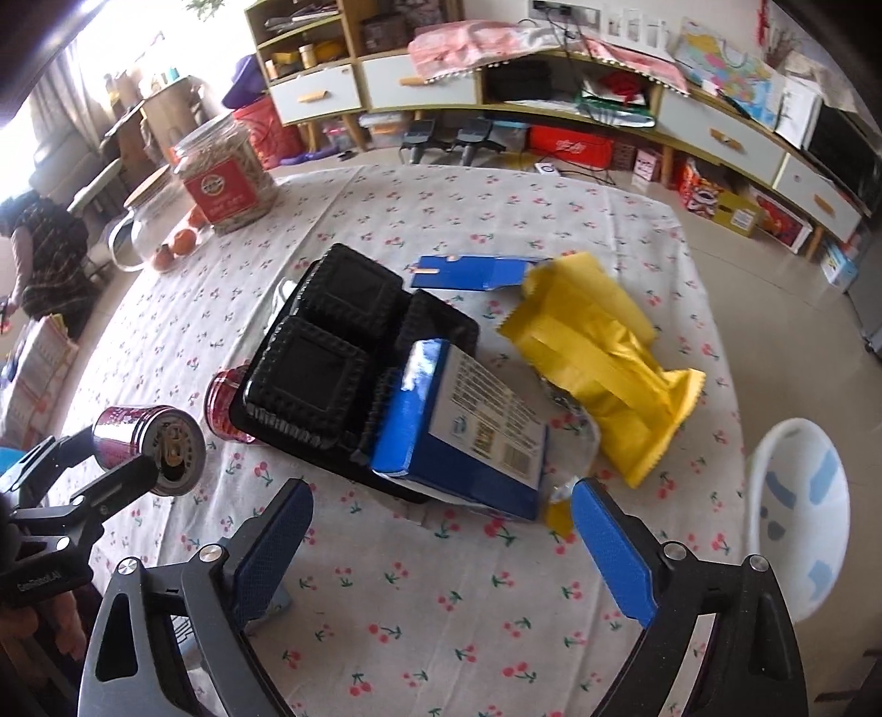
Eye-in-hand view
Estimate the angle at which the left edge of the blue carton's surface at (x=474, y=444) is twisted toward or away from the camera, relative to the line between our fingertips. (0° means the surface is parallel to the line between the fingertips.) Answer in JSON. {"direction": "toward", "degrees": 43}
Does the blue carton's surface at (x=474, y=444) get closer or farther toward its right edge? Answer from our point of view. Farther
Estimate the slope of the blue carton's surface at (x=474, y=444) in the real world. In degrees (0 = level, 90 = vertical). 50 deg
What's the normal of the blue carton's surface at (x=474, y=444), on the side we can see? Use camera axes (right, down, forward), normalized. [0.68, -0.21, -0.70]
